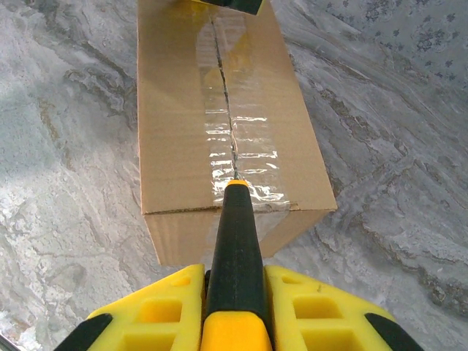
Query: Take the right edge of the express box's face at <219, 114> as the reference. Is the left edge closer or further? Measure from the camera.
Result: closer
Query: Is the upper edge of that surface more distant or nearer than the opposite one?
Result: more distant
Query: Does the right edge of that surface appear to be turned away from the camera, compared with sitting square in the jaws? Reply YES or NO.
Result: YES
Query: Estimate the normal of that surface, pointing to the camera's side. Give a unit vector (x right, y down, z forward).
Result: [0.18, -0.45, -0.88]
